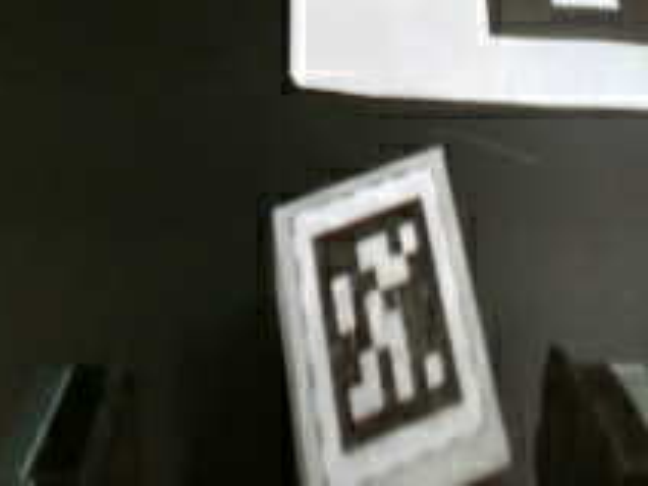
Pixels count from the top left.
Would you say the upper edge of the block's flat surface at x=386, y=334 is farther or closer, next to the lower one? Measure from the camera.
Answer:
farther
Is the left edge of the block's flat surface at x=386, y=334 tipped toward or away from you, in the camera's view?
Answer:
toward me
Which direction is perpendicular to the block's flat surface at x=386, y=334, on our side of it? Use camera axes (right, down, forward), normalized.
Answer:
x=0.08, y=-0.28, z=-0.96
